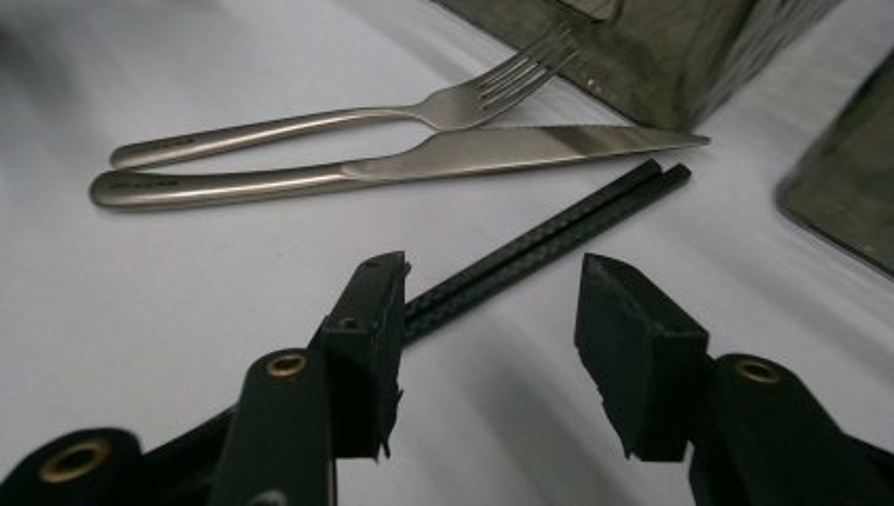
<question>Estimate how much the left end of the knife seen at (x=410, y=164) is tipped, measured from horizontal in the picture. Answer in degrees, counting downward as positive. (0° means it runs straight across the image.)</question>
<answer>7</answer>
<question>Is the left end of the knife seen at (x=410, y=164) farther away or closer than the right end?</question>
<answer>farther away</answer>
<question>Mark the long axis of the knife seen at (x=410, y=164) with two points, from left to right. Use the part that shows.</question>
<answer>(x=93, y=205) and (x=707, y=126)</answer>
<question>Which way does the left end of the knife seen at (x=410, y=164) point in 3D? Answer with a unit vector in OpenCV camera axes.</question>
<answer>x=-0.99, y=0.11, z=0.10</answer>
